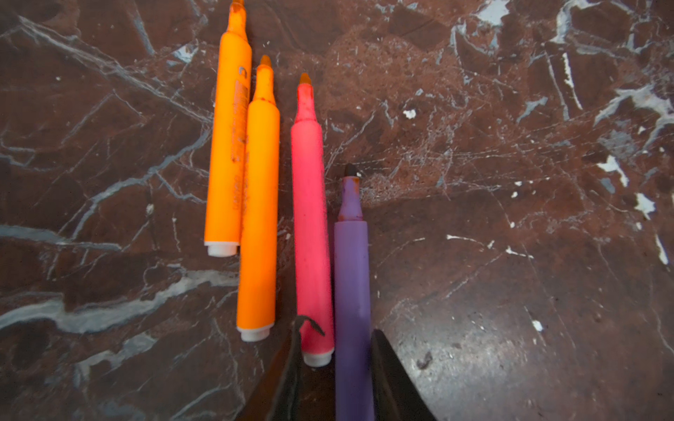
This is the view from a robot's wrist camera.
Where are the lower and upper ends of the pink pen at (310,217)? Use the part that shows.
(318,366) and (303,73)
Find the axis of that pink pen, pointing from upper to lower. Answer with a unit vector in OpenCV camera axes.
x=0.07, y=0.99, z=-0.15
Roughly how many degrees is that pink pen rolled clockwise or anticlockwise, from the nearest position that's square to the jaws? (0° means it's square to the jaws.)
4 degrees anticlockwise
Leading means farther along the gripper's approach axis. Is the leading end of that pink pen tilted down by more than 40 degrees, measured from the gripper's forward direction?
no
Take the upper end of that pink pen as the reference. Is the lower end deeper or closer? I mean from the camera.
closer
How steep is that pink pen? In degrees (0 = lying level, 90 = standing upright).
1 degree
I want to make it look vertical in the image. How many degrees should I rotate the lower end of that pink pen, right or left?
turn it 3 degrees left
